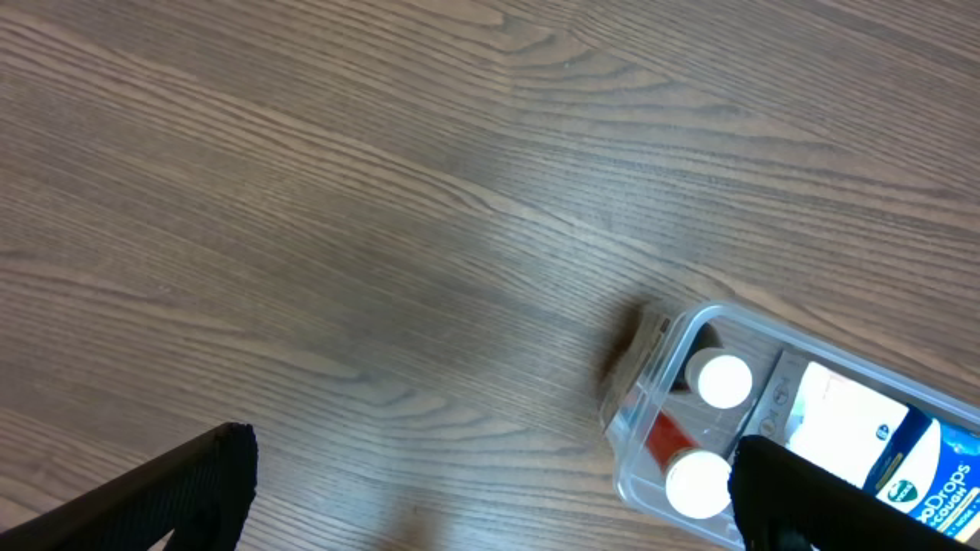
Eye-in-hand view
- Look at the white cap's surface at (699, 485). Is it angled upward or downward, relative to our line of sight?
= Down.
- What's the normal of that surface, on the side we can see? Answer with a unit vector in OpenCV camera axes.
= (-0.07, 0.09, -0.99)
